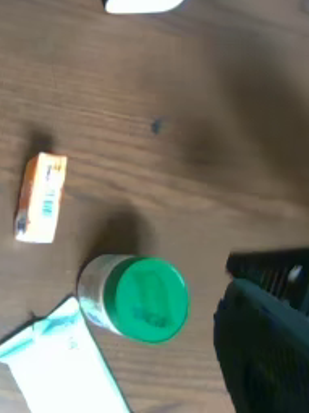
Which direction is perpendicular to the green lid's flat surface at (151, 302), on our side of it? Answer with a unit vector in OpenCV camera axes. x=0.41, y=-0.13, z=-0.90
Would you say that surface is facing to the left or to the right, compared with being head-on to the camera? To the right
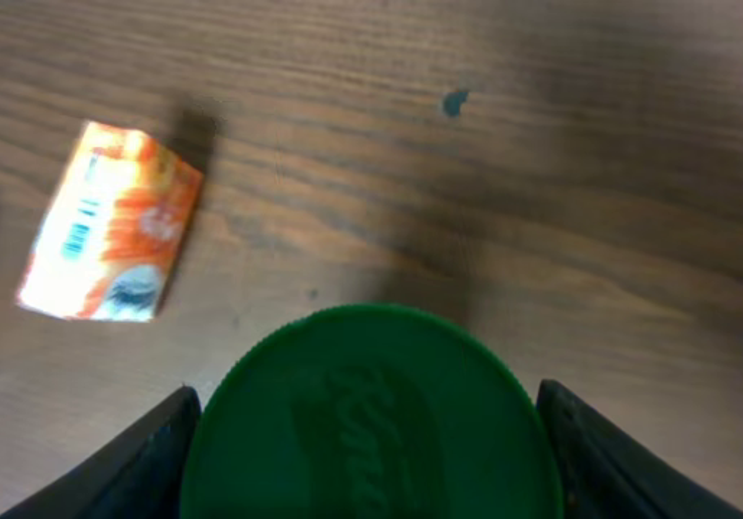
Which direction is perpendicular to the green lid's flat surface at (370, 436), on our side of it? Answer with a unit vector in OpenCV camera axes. x=0.04, y=-0.32, z=-0.95
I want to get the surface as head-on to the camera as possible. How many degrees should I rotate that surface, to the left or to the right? Turn it to the left by 2°
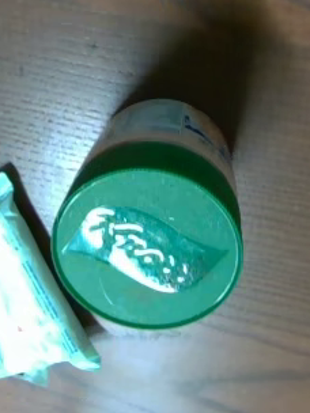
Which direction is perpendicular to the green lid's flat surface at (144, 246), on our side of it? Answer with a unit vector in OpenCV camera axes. x=-0.06, y=0.42, z=-0.91
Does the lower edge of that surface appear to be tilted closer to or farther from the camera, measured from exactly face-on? Farther from the camera
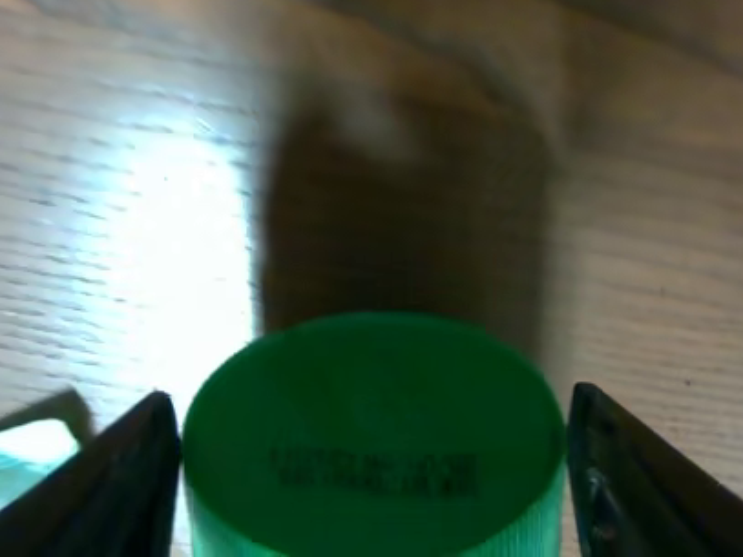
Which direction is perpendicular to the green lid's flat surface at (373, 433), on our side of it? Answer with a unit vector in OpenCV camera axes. x=-0.01, y=-0.77, z=-0.64
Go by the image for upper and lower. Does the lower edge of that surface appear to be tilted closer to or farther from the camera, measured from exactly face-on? Closer to the camera
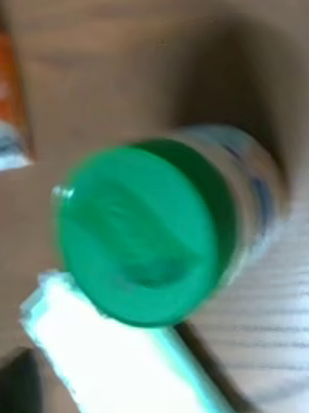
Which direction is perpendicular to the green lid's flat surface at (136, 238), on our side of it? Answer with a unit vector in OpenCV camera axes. x=-0.47, y=0.21, z=-0.86
